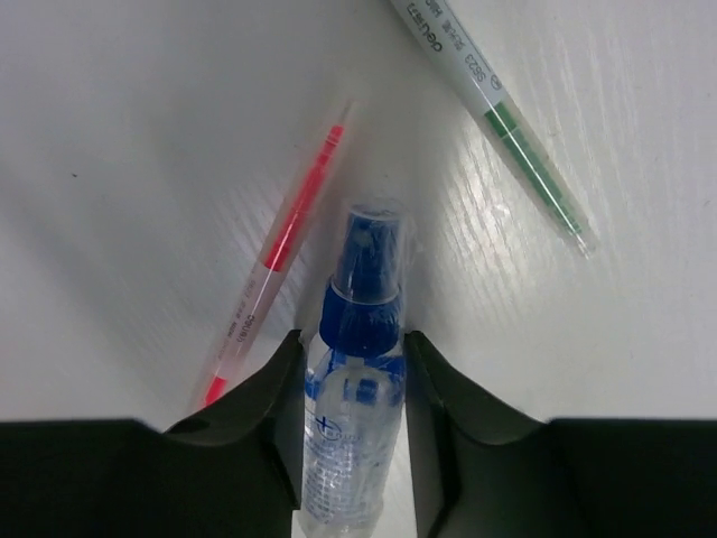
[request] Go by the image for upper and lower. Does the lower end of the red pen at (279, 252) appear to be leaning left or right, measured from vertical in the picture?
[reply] left
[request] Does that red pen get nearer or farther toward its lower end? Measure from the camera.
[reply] farther
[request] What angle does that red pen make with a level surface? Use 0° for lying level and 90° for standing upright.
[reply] 0°
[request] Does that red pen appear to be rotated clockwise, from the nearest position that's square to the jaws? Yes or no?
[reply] yes
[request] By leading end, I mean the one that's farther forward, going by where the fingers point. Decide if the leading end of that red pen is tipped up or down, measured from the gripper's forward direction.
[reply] up
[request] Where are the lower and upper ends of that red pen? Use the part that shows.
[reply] (205, 407) and (352, 101)
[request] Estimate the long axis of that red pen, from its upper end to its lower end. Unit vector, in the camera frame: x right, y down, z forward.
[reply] [-0.46, 0.77, 0.44]
